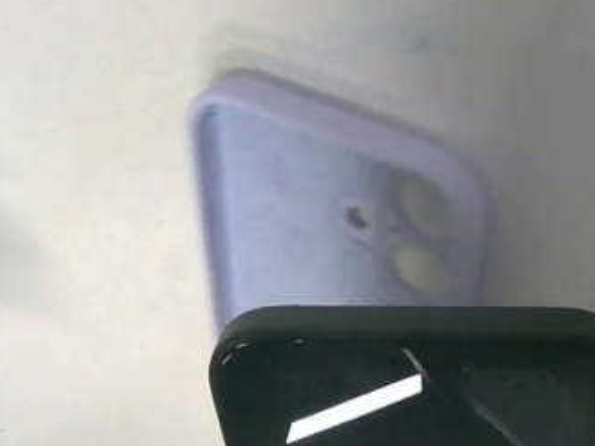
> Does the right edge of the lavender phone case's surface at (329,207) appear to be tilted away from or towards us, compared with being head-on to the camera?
Towards.
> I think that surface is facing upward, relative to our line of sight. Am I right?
No.
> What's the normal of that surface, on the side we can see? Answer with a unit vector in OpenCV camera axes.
[-0.58, 0.45, -0.68]
